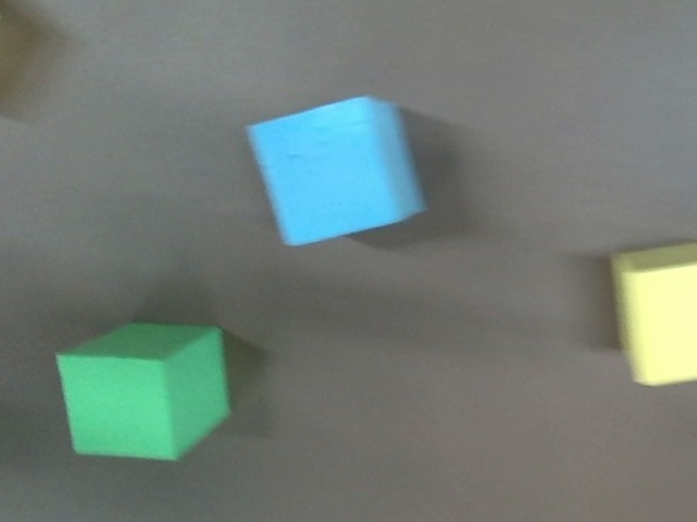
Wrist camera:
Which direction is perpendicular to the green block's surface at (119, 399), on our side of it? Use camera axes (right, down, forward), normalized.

x=-0.29, y=0.15, z=-0.95

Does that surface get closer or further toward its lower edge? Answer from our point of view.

Further.

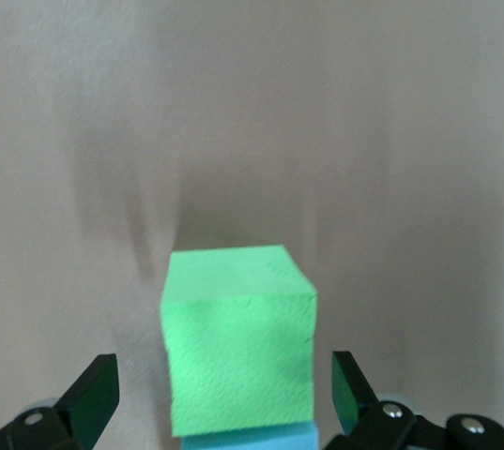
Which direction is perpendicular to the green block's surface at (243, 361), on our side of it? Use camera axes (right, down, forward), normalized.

x=0.13, y=0.17, z=-0.98

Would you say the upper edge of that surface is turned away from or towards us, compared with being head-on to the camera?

Towards us.

